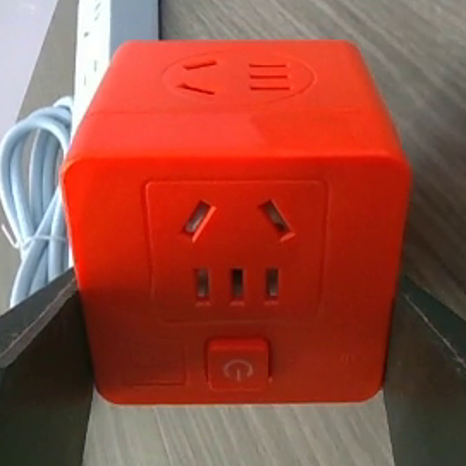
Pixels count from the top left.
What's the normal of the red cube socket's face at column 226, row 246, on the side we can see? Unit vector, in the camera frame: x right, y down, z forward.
x=-0.02, y=0.49, z=-0.87
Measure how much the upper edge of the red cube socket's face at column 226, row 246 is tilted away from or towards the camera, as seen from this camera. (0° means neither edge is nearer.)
31° towards
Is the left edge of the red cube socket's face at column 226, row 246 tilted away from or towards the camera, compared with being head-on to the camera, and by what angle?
2° away
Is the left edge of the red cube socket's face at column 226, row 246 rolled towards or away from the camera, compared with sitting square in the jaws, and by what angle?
1° towards
